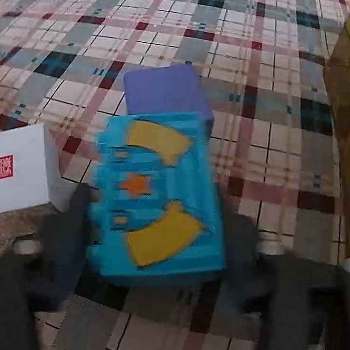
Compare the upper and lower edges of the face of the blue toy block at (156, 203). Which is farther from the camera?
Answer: upper
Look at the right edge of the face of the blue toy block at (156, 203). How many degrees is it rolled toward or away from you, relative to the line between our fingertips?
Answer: toward by 1°
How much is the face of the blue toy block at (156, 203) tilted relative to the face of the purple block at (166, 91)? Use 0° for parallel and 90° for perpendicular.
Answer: 2°
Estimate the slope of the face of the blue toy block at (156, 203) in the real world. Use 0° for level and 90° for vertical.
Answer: 2°
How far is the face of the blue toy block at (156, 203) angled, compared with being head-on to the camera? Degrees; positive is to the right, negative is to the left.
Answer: 1
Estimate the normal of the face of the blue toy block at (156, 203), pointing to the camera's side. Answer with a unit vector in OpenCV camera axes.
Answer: (0.06, -0.47, -0.88)
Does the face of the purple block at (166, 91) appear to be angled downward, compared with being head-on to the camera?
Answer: no
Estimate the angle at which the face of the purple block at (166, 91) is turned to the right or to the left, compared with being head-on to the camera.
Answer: 0°
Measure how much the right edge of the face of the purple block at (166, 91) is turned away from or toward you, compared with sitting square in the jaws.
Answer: toward by 3°
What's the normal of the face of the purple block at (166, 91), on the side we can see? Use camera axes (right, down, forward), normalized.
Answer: (0.03, -0.46, -0.89)
